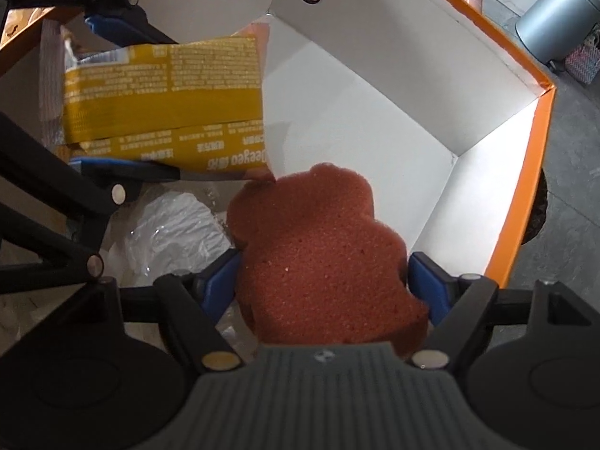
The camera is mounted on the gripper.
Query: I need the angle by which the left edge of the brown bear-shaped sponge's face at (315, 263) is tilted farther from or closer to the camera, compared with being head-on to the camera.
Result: Farther from the camera by 4 degrees
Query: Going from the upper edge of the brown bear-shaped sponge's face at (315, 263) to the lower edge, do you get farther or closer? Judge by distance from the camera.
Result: Closer
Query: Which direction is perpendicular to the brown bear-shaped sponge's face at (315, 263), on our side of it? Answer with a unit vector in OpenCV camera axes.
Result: [-0.11, -0.49, -0.86]
